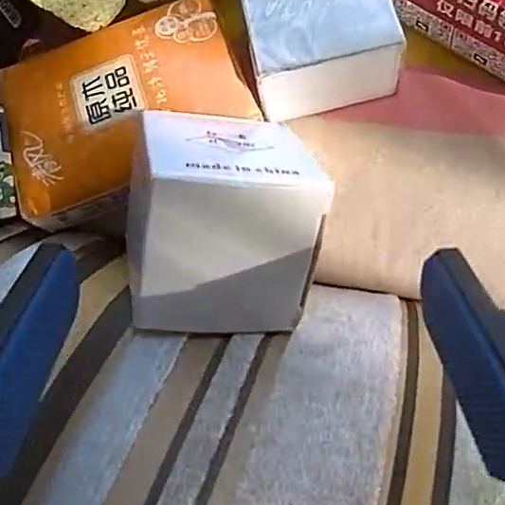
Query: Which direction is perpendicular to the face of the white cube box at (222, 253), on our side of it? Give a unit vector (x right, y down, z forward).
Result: (0.20, 0.52, -0.83)
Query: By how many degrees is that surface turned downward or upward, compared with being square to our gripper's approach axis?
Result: downward by 2 degrees
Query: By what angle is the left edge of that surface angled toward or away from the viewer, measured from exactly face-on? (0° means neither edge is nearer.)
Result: toward the viewer by 10 degrees
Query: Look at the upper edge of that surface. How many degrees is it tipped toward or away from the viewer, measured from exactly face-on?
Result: toward the viewer by 32 degrees
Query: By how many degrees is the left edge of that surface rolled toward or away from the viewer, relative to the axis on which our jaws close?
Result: toward the viewer by 11 degrees
